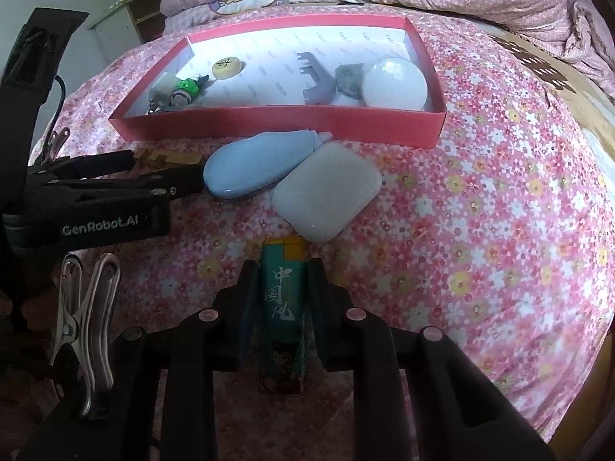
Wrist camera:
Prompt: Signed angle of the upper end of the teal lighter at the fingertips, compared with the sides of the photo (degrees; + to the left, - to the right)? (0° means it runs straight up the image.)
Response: 0

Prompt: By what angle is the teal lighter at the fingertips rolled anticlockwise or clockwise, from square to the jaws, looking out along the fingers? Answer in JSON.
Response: {"direction": "anticlockwise", "degrees": 1}

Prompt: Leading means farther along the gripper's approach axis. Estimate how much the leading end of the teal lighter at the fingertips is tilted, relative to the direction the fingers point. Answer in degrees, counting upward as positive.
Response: 47

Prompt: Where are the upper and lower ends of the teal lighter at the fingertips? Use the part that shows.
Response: (282, 235) and (283, 394)

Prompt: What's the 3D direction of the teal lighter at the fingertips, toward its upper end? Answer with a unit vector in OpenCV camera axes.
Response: x=-0.04, y=-0.93, z=0.37

